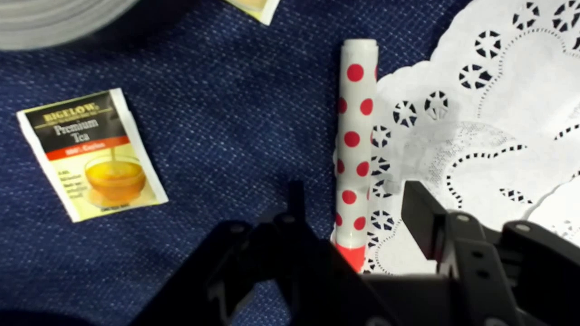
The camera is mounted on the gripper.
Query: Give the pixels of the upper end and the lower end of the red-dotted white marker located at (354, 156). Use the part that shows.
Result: (360, 39) and (348, 270)
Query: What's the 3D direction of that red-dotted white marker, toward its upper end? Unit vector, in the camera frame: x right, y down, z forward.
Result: x=-0.02, y=-0.93, z=-0.36
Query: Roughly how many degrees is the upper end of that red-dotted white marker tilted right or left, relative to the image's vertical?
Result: Right by 3°
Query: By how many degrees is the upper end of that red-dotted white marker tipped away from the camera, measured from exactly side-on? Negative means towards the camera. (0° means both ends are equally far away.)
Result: -22
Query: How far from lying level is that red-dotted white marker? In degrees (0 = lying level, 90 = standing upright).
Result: 0°
